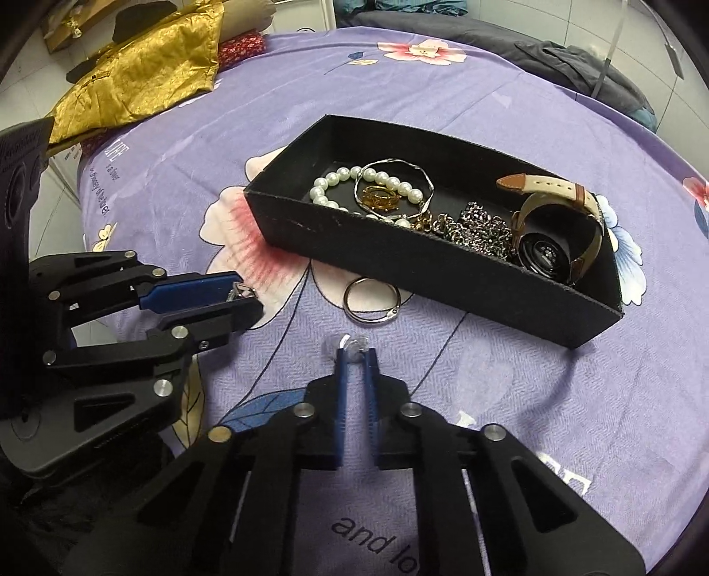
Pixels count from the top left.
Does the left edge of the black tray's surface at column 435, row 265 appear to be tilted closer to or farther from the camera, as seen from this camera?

Farther.

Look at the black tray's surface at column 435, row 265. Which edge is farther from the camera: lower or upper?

Lower.

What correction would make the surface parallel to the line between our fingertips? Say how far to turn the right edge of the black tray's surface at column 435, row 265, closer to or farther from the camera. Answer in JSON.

{"turn": "farther", "degrees": 24}

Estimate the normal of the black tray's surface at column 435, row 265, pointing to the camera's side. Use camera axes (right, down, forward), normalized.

[-0.40, 0.79, -0.46]

